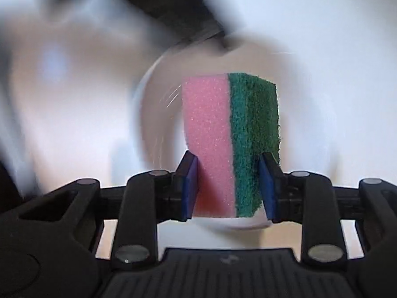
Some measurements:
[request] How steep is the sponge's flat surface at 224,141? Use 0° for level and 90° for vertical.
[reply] 30 degrees
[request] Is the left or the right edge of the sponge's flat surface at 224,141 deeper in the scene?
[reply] left
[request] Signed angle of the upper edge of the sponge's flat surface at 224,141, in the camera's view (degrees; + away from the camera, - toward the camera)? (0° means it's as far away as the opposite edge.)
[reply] -3
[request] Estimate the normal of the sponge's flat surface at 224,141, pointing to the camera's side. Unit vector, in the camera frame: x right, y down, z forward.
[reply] [-0.25, 0.07, -0.97]
